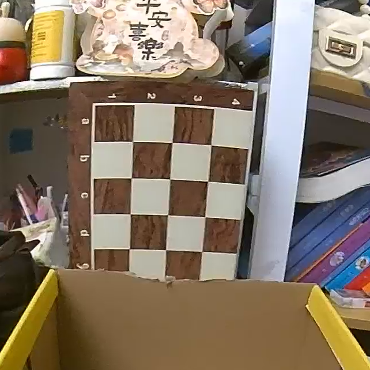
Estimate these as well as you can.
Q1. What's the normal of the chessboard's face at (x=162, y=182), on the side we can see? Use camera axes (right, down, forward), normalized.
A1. (0.06, 0.14, -0.99)

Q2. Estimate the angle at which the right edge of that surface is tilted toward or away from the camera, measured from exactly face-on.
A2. 1 degree away.

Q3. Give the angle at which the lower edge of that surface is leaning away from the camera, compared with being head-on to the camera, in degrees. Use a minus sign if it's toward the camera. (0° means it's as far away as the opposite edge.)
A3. 8

